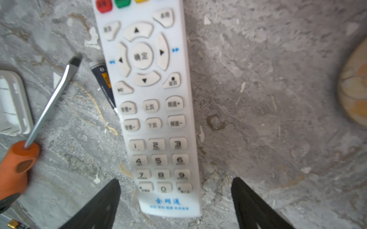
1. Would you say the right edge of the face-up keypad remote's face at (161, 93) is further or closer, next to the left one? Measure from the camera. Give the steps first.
Normal (right, down, forward): (-0.12, 0.28, -0.95)
Result: Closer
